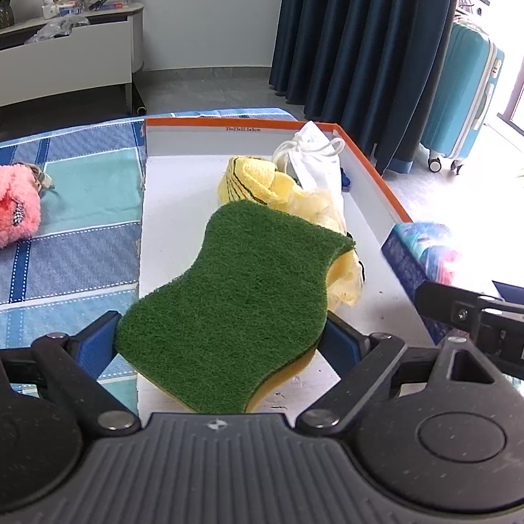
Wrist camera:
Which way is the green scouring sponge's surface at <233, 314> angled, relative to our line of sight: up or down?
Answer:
up
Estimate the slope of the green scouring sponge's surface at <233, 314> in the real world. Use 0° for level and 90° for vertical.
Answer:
11 degrees
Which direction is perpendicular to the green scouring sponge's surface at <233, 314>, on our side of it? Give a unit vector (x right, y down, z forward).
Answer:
x=-0.03, y=-0.61, z=-0.79
